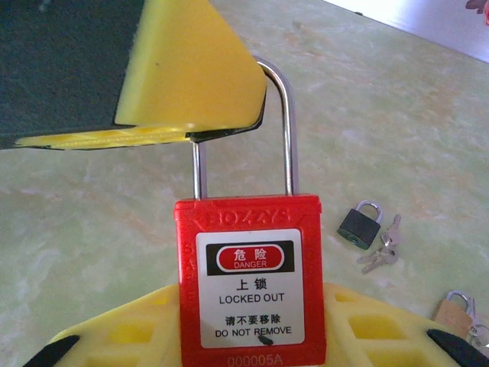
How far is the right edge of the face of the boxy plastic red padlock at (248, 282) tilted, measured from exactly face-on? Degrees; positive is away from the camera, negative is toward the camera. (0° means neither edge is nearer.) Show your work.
Normal (right, down, forward): (0.05, -0.02, -1.00)
Result: 4
